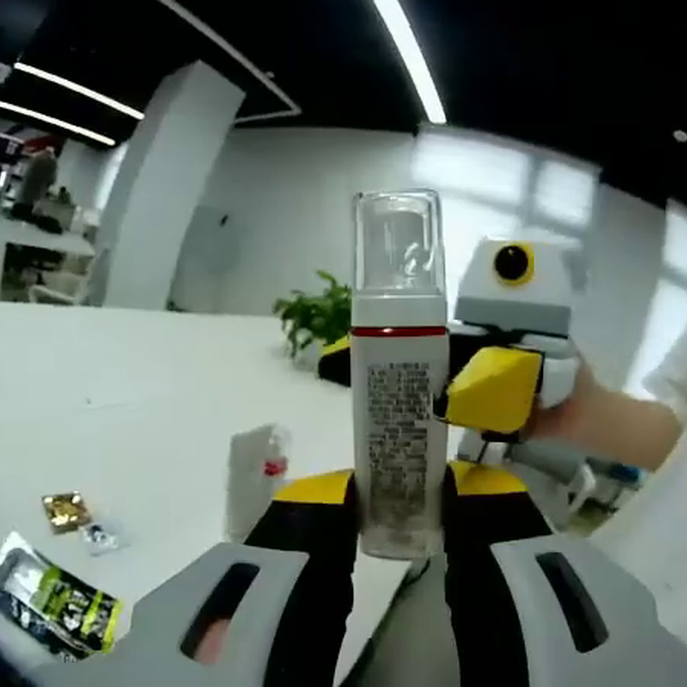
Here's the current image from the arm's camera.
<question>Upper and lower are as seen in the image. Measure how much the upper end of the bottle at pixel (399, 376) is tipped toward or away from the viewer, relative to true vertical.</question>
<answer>1 deg away from the viewer</answer>
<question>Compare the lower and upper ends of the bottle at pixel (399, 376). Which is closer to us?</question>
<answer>the upper end</answer>
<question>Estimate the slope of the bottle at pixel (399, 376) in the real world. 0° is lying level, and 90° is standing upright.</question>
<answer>70 deg</answer>
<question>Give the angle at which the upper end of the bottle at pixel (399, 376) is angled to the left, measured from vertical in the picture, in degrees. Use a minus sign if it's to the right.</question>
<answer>0</answer>
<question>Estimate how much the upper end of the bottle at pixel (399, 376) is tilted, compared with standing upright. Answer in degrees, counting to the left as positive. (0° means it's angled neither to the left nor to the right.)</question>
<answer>20</answer>
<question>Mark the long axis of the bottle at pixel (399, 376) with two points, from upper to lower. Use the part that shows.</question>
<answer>(395, 190) and (398, 559)</answer>
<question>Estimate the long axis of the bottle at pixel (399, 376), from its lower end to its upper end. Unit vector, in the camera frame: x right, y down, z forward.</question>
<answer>[-0.02, -0.99, -0.10]</answer>
